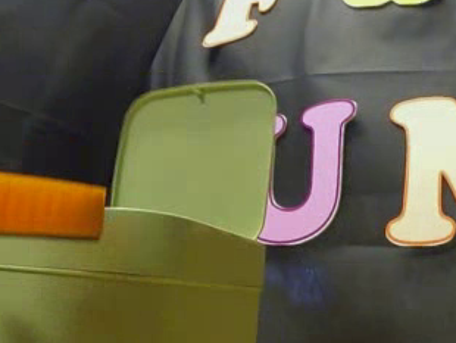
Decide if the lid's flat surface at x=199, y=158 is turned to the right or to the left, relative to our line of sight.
To the left
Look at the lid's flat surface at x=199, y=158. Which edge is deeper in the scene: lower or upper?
The upper edge
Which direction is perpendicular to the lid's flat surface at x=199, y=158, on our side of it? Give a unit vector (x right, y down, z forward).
x=-0.39, y=-0.20, z=-0.90
